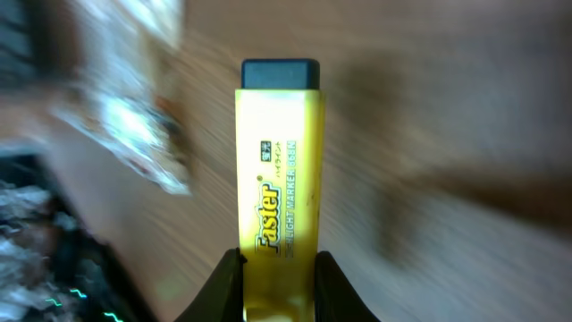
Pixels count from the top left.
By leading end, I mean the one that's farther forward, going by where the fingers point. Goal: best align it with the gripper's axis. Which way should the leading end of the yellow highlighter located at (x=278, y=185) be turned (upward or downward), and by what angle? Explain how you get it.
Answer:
Ends: upper (x=278, y=58); lower (x=279, y=321)
Axis, lower to upper (right, down, forward): [0.00, -0.99, -0.16]
Fingers: [0.00, -0.42, 0.91]
Result: Turn it 74 deg down.
